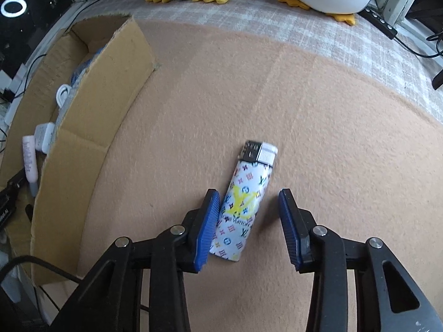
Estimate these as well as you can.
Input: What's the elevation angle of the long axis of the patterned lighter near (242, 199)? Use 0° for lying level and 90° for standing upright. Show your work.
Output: Ends: upper (263, 141); lower (221, 257)
Axis, lower to upper (right, down, forward): x=0.36, y=-0.93, z=0.09
Up: x=-0.16, y=-0.20, z=-0.97
Result: 3°.
